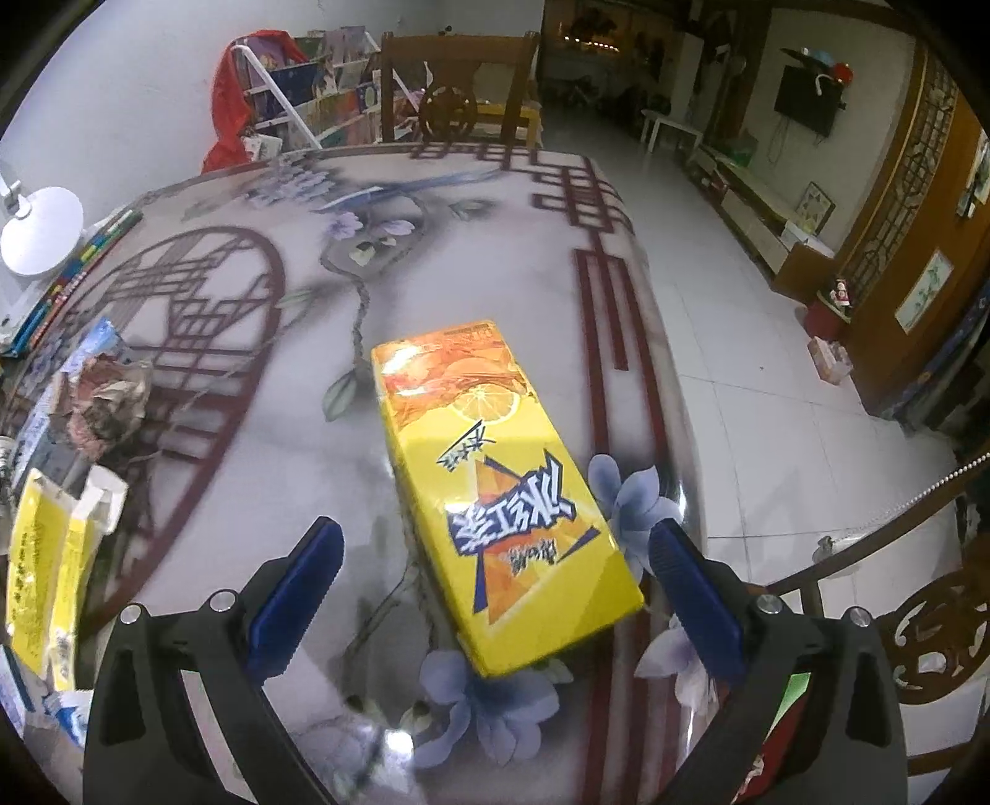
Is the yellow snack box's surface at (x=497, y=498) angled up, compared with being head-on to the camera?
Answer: Yep.
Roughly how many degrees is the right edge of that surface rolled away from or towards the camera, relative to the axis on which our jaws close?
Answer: Away by 3°.
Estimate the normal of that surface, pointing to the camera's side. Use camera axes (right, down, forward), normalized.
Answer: [0.05, -0.60, -0.80]
